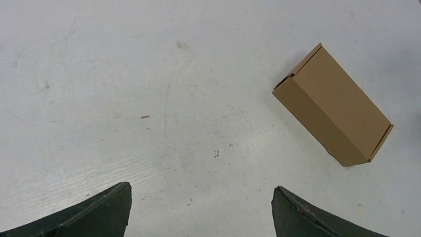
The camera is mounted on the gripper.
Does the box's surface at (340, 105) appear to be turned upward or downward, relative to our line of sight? Up
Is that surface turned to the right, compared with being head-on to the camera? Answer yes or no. Yes
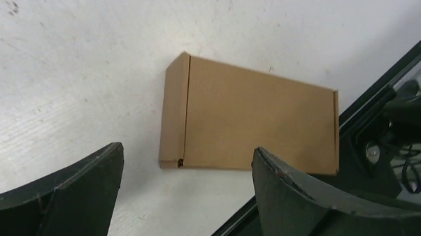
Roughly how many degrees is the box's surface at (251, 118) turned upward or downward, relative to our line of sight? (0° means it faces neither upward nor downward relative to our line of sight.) Up by 7 degrees
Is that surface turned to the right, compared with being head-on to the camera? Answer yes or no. Yes
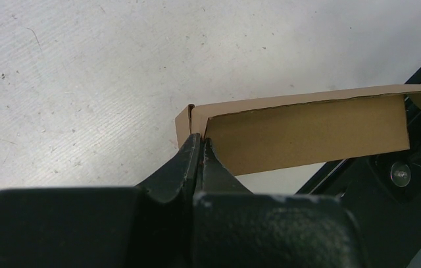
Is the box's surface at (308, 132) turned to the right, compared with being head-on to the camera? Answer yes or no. Yes
